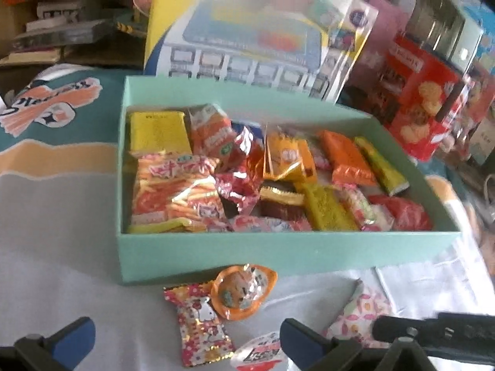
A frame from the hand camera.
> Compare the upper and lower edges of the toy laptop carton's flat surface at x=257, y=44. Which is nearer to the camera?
the upper edge
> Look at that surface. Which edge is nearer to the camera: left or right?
the left edge
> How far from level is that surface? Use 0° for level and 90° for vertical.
86°
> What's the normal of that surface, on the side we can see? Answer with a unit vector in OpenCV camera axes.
[0.11, 0.73, -0.68]
